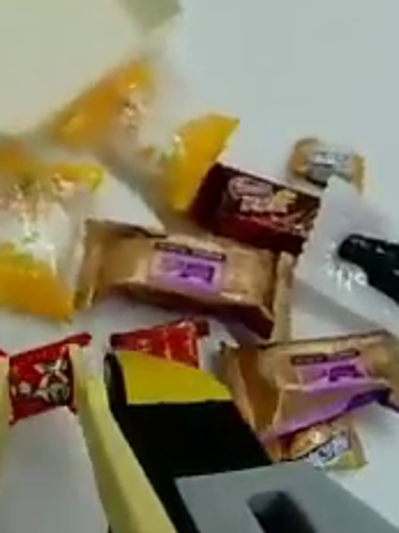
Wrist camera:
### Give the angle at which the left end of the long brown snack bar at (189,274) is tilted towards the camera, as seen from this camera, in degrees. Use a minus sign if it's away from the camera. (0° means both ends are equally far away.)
3

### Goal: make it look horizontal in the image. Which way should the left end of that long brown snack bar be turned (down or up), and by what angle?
Turn it down by 11°

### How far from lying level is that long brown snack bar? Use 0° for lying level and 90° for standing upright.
2°

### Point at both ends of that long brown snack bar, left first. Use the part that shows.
(81,250) and (296,294)

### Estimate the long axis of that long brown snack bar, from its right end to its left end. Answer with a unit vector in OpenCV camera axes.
(-0.98, -0.21, -0.06)

